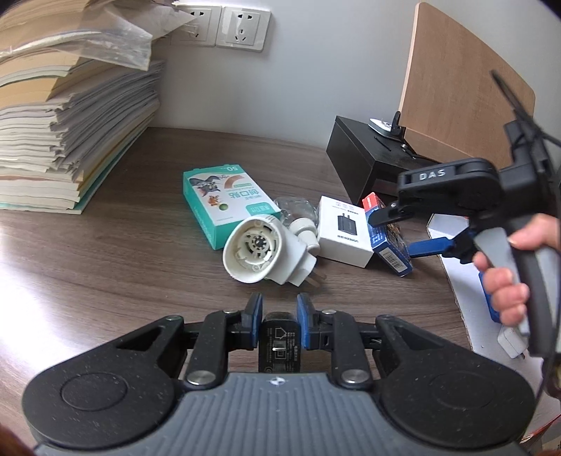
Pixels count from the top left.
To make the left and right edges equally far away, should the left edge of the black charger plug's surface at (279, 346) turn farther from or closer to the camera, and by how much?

turn it 4 degrees farther from the camera

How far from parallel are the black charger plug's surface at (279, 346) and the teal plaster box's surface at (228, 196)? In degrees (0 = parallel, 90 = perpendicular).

36 degrees

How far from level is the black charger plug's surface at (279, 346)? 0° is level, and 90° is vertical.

35 degrees

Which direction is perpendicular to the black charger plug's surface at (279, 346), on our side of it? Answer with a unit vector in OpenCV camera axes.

(0.06, -0.27, -0.96)

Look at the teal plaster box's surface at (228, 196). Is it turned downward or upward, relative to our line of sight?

up

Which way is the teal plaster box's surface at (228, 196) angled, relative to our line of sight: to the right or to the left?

right

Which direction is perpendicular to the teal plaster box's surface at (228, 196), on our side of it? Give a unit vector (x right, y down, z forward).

(0.21, -0.76, -0.62)

